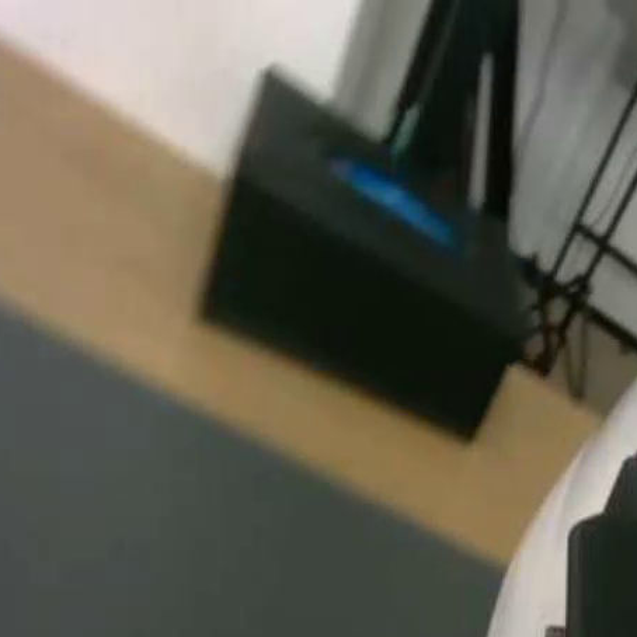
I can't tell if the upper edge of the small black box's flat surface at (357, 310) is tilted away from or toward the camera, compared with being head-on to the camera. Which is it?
toward
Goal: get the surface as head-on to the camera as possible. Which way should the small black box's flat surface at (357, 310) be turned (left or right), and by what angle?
turn it right by 3 deg
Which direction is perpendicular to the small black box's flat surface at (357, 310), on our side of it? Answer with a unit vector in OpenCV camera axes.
[-0.08, 0.51, -0.86]
